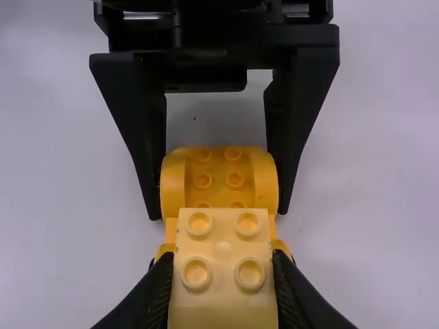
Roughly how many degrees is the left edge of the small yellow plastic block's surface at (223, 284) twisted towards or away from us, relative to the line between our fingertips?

2° towards us

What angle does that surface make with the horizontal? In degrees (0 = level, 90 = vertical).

1°

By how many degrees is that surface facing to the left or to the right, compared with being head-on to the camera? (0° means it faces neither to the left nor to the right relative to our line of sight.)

2° to the right

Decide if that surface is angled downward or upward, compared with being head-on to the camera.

upward

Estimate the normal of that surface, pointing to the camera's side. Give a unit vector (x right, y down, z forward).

[0.02, -0.58, -0.82]

